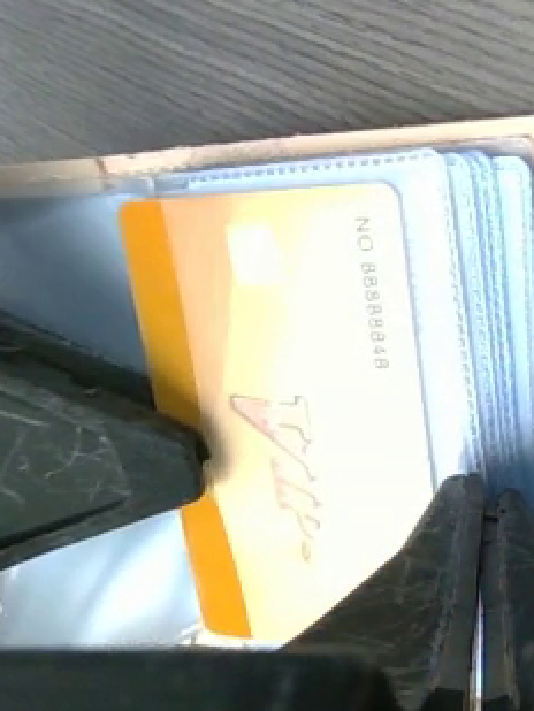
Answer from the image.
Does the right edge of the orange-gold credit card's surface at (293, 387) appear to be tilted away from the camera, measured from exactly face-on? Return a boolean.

false

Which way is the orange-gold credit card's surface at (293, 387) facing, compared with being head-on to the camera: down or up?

down

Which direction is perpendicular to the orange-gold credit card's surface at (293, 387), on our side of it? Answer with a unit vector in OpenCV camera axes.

[-0.50, 0.28, -0.82]

